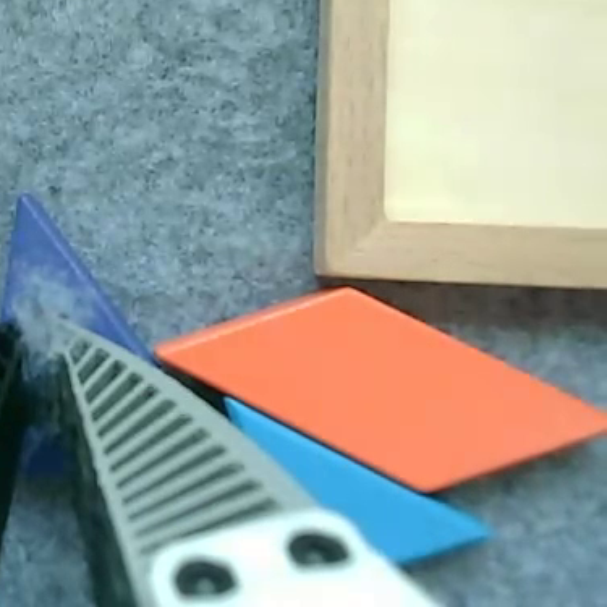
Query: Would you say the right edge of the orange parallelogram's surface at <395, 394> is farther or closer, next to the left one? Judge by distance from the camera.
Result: Farther.
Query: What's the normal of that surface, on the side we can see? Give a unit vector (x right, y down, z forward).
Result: x=0.21, y=0.06, z=-0.98
